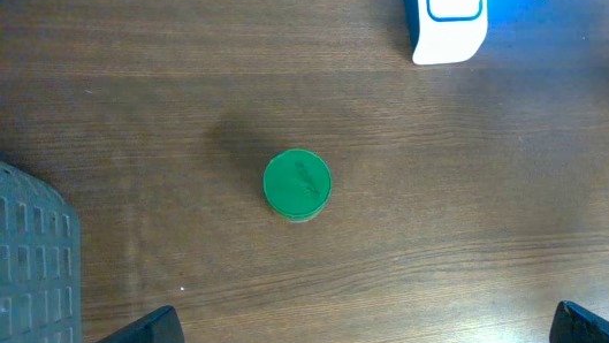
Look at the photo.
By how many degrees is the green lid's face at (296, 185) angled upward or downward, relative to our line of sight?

10 degrees up

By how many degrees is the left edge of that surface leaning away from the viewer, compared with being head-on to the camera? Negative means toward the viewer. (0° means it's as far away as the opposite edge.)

-2

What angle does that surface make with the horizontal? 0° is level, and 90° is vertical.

1 degree

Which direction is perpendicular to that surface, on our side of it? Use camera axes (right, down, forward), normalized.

x=0.05, y=-0.20, z=-0.98

